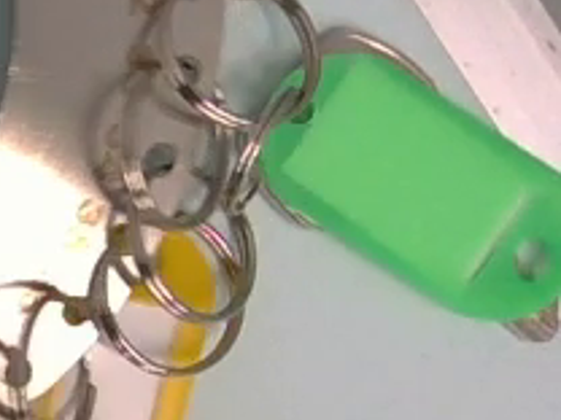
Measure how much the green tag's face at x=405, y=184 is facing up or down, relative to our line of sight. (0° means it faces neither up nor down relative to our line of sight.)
4° down.
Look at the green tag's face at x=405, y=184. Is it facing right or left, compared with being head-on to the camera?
Right.
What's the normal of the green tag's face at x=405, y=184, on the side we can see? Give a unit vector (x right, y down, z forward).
[0.41, 0.07, -0.91]
